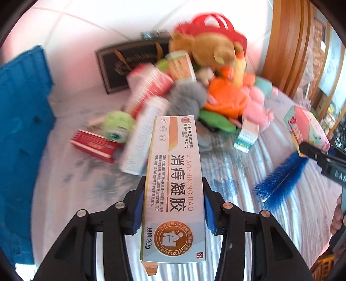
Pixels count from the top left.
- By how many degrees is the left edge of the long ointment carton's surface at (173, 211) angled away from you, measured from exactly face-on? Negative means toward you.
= 3
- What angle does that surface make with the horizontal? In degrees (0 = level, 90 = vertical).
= 3°.
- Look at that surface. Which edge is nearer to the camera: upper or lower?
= The lower edge.
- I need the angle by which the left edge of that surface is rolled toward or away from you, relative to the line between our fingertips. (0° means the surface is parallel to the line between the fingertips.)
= 5° away from me.
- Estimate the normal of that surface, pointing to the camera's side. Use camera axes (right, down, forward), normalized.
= x=-0.06, y=-0.65, z=-0.76
